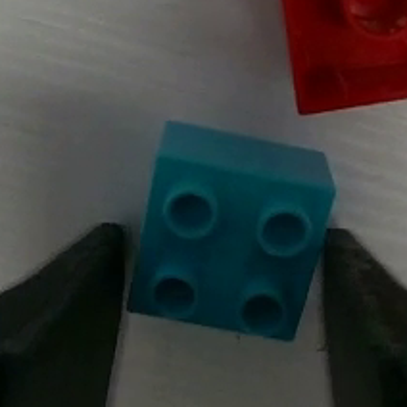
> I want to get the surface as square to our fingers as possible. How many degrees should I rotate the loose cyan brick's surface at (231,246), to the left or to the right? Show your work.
Normal (right, down, forward): [-0.08, 0.37, -0.93]
Fingers: [0.04, -0.81, 0.59]
Result: turn it 1° to the right
